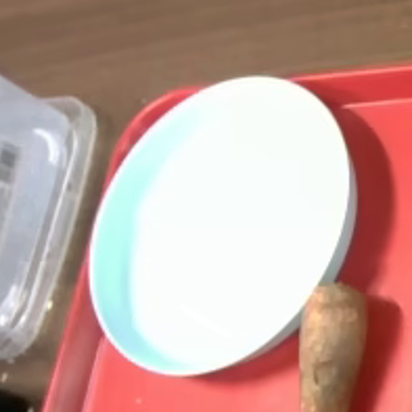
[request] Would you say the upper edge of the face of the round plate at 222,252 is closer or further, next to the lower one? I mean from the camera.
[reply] Further.
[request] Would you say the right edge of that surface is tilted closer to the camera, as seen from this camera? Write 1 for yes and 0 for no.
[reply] 1
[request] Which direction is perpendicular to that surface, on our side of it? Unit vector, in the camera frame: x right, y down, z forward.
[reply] x=-0.70, y=-0.37, z=-0.61
